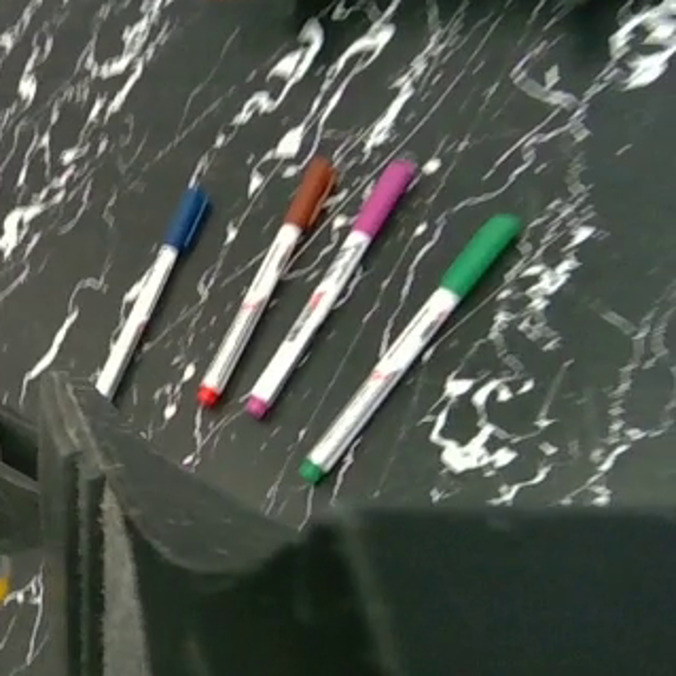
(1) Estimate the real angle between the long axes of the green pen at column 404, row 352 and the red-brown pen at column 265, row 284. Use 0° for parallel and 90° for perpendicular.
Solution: 13 degrees
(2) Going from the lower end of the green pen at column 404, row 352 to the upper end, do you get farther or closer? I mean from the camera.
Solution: Farther
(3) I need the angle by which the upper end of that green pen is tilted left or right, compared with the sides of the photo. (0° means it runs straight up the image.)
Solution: 38 degrees right
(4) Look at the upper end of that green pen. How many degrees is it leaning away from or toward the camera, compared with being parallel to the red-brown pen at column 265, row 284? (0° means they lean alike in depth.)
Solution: 7 degrees toward
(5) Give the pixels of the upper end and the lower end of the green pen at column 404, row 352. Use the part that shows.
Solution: column 511, row 214 and column 304, row 479
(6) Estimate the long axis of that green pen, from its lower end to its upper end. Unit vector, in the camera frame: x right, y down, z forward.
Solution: x=0.58, y=-0.79, z=0.19
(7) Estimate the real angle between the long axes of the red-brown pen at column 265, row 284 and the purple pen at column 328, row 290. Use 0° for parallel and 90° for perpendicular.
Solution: 5 degrees
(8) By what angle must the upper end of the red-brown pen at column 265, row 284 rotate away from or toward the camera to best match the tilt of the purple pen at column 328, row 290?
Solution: Turn it 3 degrees toward the camera
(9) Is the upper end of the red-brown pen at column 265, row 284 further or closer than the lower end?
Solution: Further
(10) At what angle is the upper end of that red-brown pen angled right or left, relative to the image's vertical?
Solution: 27 degrees right
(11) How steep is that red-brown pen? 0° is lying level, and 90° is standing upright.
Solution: 1 degree
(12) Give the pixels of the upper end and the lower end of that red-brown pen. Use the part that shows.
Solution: column 329, row 159 and column 202, row 403
